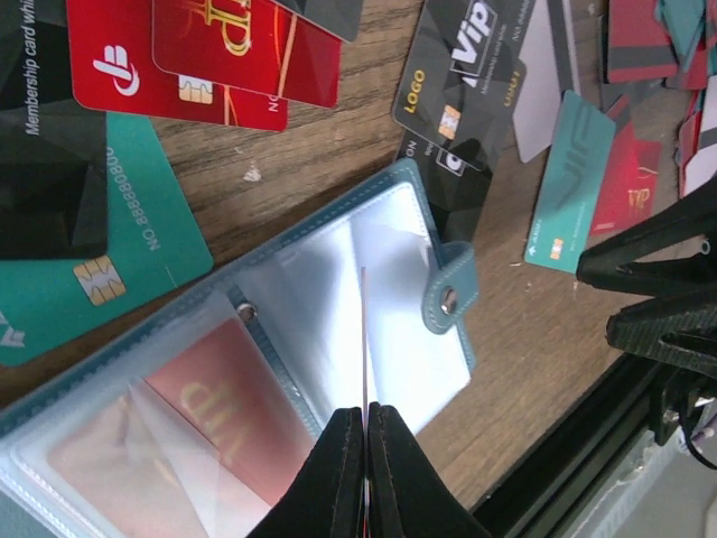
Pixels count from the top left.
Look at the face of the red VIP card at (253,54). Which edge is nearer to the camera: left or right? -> The left edge
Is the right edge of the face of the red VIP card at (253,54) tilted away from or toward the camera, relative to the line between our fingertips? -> Away from the camera
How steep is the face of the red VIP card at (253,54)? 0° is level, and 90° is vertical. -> 1°
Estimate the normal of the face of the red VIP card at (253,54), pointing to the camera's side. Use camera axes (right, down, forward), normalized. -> x=0.60, y=0.19, z=-0.78
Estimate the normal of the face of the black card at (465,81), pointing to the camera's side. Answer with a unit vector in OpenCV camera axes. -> x=0.58, y=0.19, z=-0.79
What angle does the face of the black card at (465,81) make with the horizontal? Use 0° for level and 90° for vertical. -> 0°
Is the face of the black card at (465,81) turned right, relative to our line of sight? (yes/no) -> Yes
